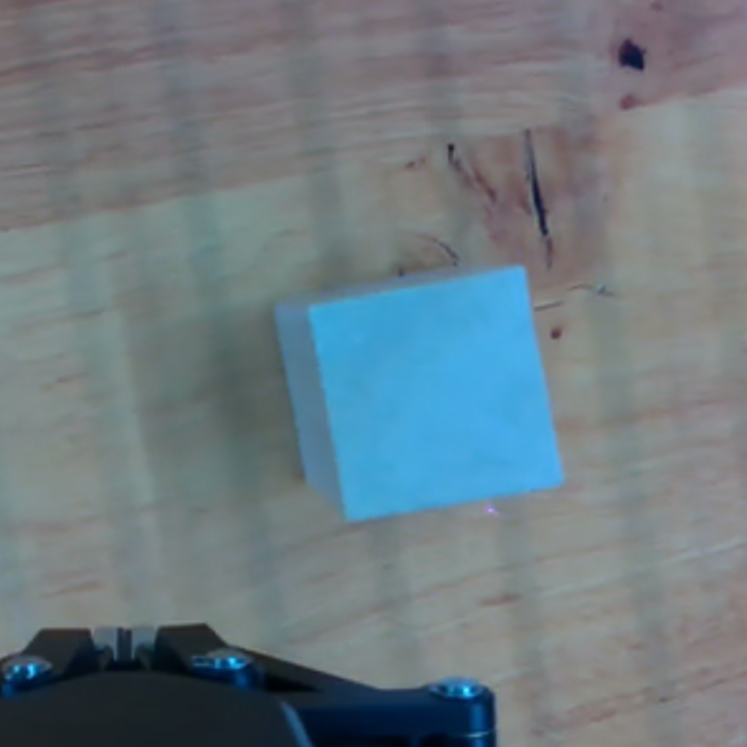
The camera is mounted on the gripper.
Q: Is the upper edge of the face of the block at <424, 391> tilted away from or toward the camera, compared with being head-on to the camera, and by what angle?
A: 5 degrees toward.
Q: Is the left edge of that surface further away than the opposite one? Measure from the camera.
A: Nope.
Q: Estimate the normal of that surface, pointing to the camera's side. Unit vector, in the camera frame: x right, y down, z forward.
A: x=0.24, y=0.07, z=-0.97
